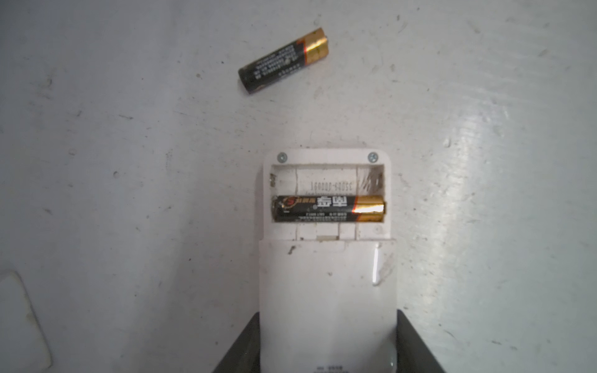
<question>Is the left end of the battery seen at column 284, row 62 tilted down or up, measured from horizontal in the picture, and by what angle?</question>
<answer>28° down.</answer>
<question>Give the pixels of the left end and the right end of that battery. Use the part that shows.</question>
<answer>column 242, row 84 and column 327, row 40</answer>
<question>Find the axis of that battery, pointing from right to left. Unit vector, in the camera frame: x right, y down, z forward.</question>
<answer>[-0.91, 0.39, 0.17]</answer>
